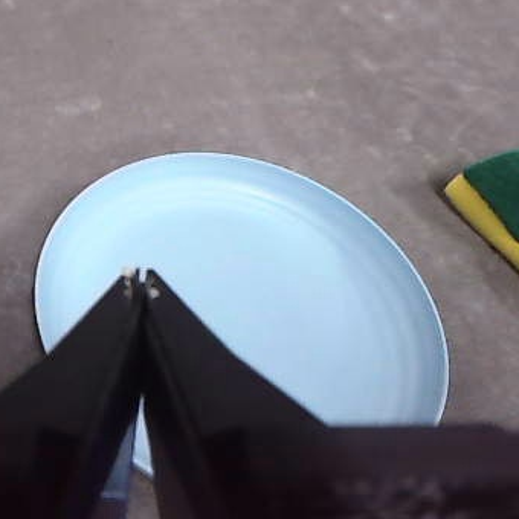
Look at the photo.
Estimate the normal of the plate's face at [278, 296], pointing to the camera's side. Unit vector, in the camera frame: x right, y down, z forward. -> x=0.26, y=-0.61, z=-0.74
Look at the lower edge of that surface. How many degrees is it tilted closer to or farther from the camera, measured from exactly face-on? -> Closer by 37°
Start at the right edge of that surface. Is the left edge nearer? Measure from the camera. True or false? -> True
